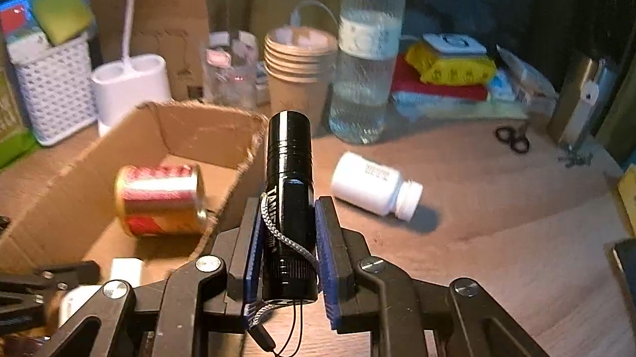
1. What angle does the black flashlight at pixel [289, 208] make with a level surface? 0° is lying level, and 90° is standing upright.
14 degrees
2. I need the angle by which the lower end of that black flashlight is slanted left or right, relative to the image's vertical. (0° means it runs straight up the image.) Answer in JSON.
{"direction": "right", "degrees": 1}
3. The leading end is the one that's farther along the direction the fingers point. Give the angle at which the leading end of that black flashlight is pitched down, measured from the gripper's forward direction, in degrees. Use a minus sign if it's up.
-35
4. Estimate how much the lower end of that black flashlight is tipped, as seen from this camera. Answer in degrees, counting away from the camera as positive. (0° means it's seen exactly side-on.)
-27
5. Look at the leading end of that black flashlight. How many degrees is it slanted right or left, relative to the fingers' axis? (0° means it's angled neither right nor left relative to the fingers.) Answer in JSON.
{"direction": "left", "degrees": 1}
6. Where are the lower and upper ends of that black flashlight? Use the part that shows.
[290, 304] and [287, 111]
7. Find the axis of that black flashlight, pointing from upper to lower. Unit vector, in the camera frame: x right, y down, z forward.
x=0.07, y=0.87, z=-0.49
